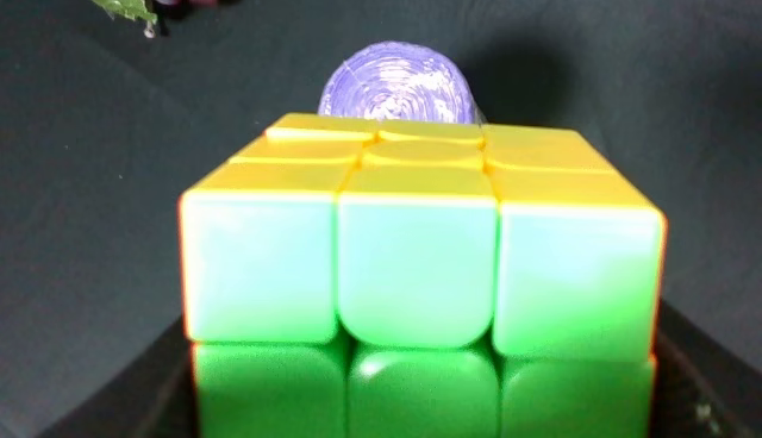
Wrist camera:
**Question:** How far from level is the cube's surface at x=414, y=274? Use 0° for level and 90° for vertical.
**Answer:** 20°

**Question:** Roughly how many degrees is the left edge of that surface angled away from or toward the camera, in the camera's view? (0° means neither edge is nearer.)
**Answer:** 0°

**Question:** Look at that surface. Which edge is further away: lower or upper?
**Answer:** lower

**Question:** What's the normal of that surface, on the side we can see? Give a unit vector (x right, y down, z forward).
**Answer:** x=-0.05, y=0.30, z=-0.95

